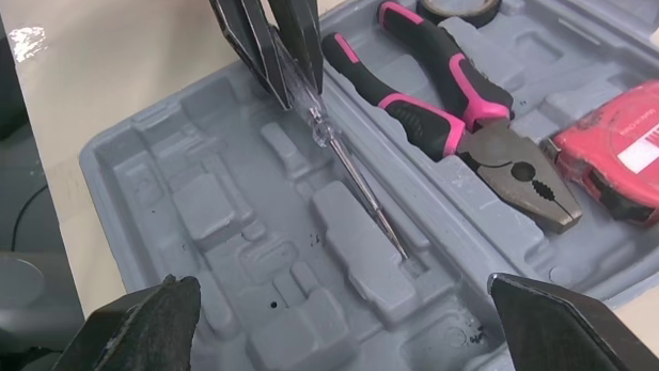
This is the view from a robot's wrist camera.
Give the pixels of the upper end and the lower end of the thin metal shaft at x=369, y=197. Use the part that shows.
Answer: x=331, y=135 and x=406, y=259
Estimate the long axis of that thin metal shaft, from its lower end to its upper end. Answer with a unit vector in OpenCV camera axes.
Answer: [-0.42, -0.74, 0.53]
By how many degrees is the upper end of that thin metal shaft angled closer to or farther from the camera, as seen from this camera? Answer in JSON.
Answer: {"direction": "farther", "degrees": 29}
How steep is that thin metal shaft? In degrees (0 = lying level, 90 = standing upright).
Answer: 4 degrees.
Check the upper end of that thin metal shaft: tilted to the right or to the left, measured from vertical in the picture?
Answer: Left.
